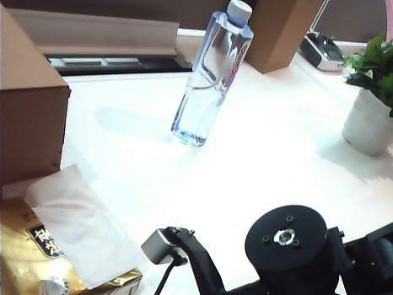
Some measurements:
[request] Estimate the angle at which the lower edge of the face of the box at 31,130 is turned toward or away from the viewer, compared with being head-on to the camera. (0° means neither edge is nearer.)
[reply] Away by 41°.
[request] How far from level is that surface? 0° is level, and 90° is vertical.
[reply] 90°.
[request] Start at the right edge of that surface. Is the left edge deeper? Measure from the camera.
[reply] Nope.
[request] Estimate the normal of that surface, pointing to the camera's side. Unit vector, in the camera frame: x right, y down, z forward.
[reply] x=0.58, y=0.63, z=-0.51
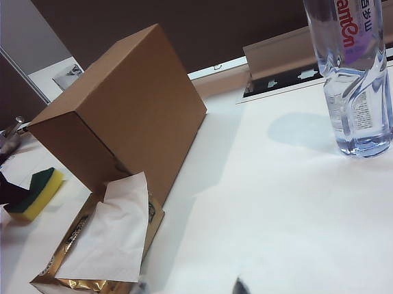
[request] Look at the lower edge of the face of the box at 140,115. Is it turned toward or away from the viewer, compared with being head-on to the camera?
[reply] Toward.
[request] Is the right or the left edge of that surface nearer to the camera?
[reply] Left.
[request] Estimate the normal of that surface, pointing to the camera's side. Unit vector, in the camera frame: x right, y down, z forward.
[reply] x=0.84, y=-0.16, z=-0.53
